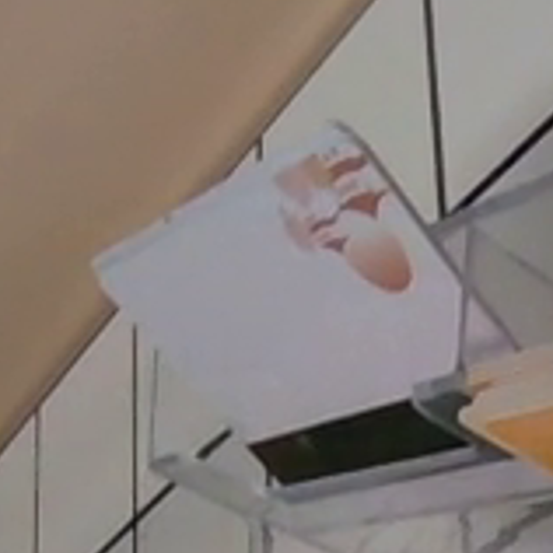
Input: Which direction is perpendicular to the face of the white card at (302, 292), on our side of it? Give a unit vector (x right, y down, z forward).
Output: [-0.66, 0.55, -0.51]
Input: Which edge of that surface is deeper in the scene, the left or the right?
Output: Left.
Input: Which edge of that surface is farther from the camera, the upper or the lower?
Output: Lower.
